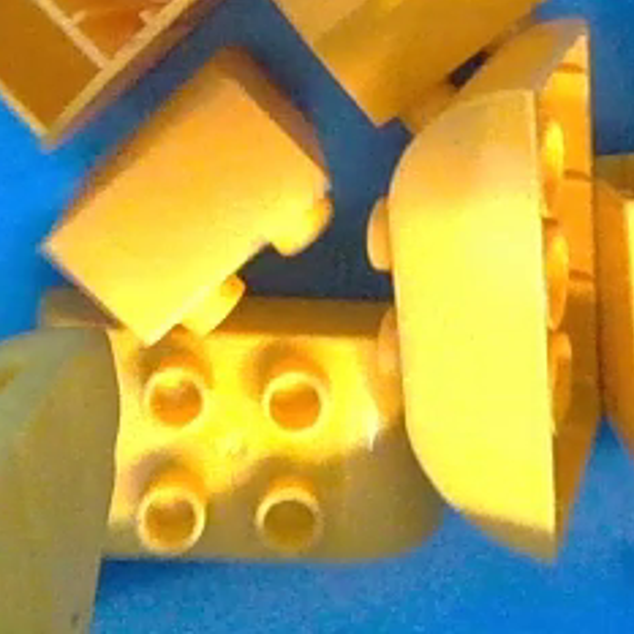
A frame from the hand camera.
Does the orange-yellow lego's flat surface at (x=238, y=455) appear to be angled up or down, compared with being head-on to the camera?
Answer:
Down
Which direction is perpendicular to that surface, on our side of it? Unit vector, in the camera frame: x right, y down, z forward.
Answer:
x=-0.01, y=0.30, z=-0.95
